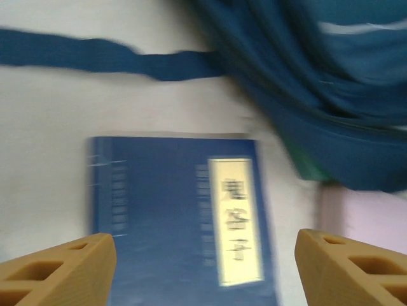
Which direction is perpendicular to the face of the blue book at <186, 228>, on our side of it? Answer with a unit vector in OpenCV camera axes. x=0.38, y=-0.18, z=-0.91
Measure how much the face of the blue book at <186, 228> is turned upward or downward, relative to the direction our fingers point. 38 degrees up
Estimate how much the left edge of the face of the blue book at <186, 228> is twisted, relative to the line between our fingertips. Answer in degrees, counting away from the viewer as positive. -22
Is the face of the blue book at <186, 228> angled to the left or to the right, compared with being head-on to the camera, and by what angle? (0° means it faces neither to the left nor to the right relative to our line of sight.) 19 degrees right
